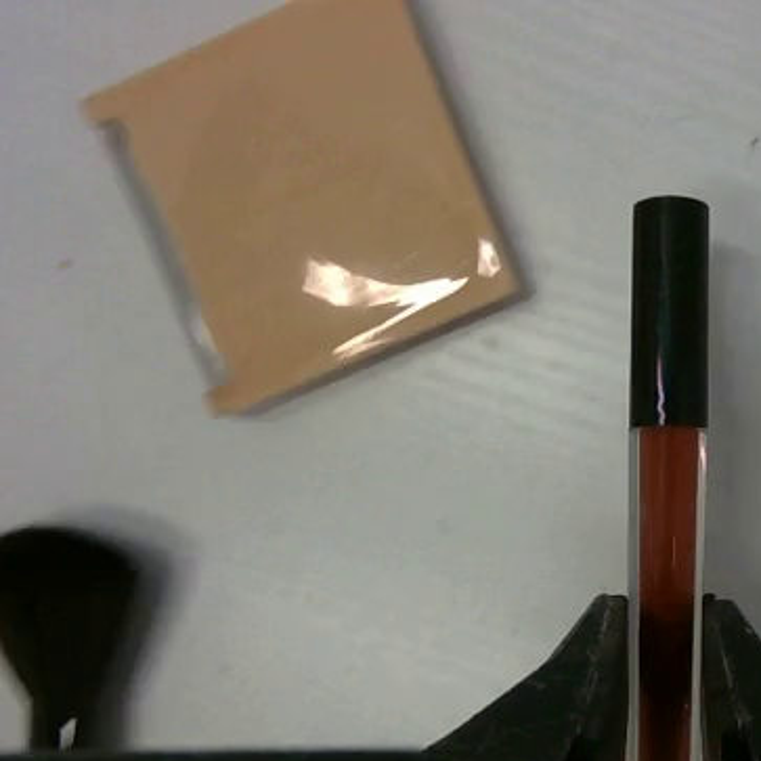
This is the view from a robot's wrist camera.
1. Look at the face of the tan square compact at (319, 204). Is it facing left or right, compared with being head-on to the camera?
left
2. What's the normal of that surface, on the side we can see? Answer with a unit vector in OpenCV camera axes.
x=-0.36, y=-0.02, z=-0.93
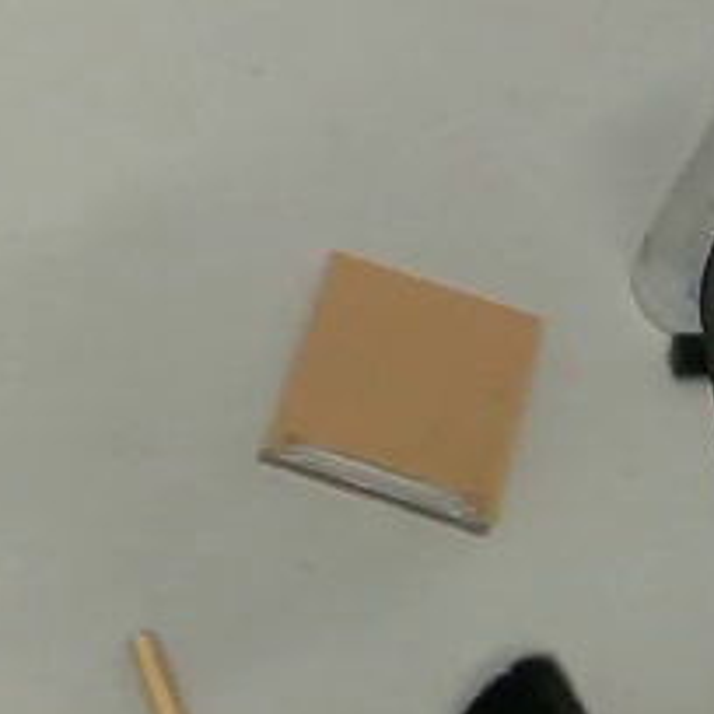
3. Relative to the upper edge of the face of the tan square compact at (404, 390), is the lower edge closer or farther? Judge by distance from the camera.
closer
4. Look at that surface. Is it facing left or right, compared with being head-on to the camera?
right
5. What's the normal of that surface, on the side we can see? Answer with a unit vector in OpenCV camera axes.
x=0.15, y=-0.42, z=-0.90
